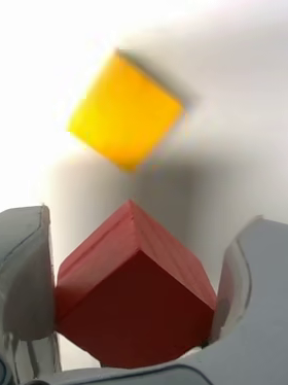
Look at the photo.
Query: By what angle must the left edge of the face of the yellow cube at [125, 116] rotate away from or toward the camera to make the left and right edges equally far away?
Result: turn it 3 degrees away from the camera
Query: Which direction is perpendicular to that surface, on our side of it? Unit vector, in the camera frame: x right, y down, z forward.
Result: (0.09, 0.30, -0.95)
